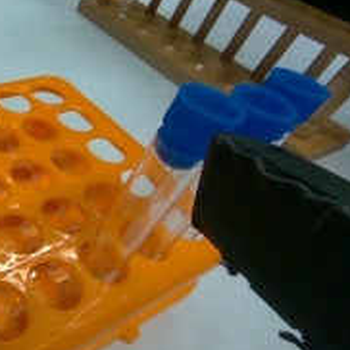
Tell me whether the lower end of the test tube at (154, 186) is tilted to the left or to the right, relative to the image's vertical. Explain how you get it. Ends: lower (95, 276); upper (216, 90)
Result: left
